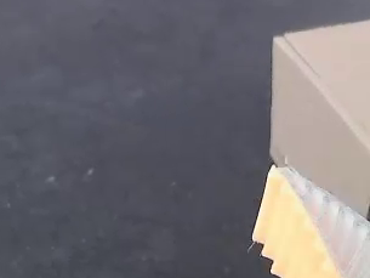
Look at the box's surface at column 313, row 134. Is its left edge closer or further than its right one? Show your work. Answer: Normal (right, down, forward): [-0.96, 0.18, -0.22]
Result: Further
